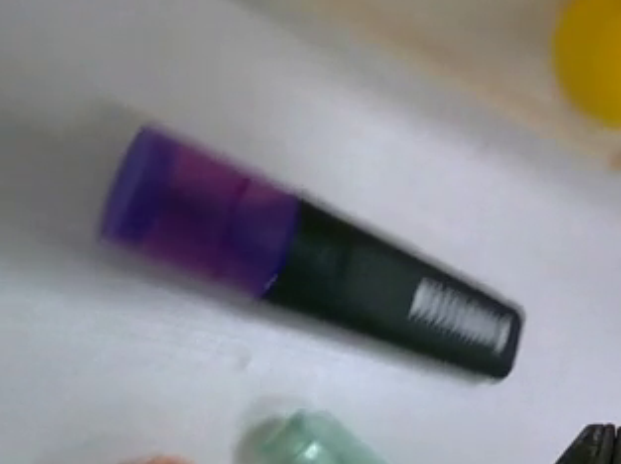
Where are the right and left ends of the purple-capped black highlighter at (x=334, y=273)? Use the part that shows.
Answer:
(x=518, y=352) and (x=114, y=179)
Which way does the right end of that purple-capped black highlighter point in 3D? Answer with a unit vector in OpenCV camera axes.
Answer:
(0.83, 0.39, 0.39)
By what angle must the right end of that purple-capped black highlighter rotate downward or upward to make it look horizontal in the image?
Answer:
turn it up by 23°
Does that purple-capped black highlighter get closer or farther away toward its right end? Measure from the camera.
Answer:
farther away
